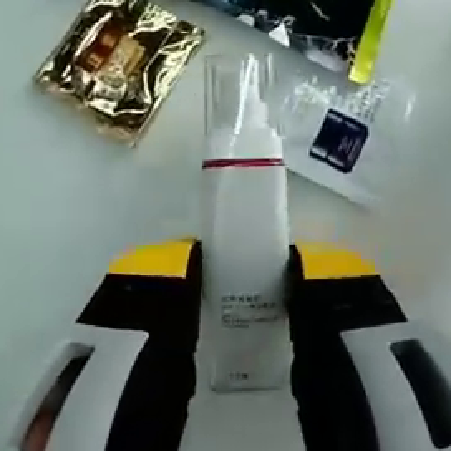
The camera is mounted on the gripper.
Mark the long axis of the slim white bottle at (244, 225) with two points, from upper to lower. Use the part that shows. (236, 56) and (249, 390)
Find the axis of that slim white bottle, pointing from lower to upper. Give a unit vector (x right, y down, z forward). [-0.03, -1.00, -0.03]
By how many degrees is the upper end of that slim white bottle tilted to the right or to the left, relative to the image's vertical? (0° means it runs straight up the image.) Left by 2 degrees
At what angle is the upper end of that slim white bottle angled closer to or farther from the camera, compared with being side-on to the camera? Closer by 2 degrees
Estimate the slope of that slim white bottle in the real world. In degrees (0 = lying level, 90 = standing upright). 6 degrees
